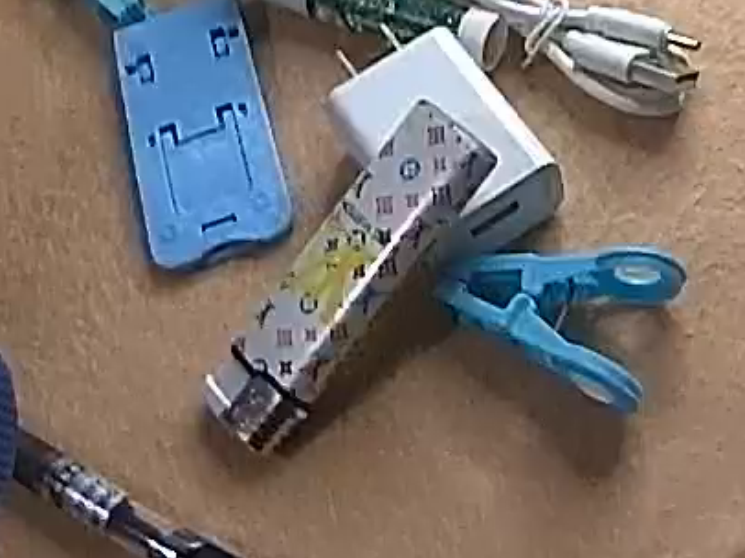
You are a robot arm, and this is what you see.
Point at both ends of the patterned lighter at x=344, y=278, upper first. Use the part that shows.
x=459, y=123 and x=229, y=432
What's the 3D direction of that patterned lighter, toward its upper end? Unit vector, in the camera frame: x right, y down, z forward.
(0.58, -0.78, -0.21)
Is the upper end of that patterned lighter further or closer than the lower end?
closer
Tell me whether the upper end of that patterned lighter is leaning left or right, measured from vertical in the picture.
right
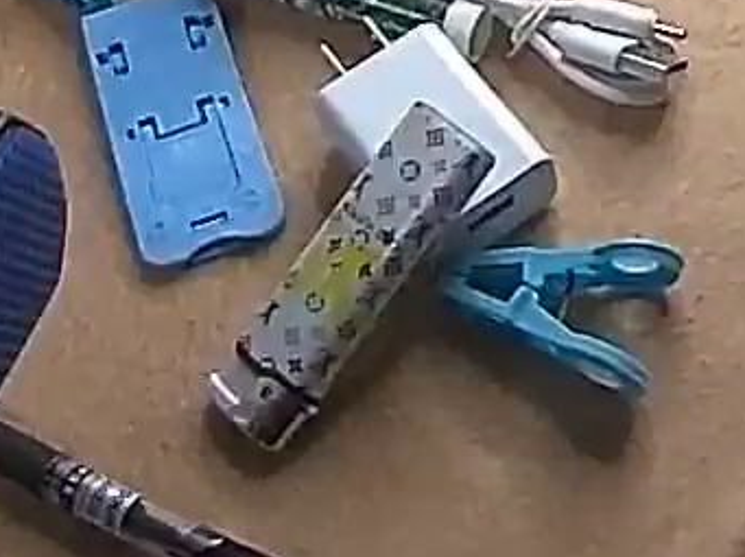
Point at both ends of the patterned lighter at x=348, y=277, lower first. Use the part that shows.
x=233, y=427 and x=462, y=125
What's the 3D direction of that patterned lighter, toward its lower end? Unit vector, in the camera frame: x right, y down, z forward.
(-0.59, 0.79, 0.19)
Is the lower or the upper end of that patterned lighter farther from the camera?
lower
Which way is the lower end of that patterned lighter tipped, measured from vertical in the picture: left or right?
left
